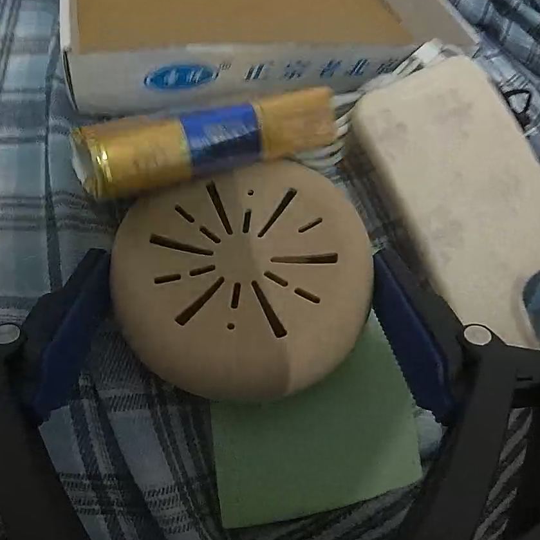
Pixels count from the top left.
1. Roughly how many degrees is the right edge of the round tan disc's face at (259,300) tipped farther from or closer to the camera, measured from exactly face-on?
farther from the camera by 1 degree
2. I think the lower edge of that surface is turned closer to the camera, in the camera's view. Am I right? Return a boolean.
true
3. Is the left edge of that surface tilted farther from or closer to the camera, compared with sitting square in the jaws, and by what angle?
farther from the camera by 2 degrees
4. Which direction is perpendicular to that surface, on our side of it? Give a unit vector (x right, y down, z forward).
x=0.05, y=-0.37, z=-0.93
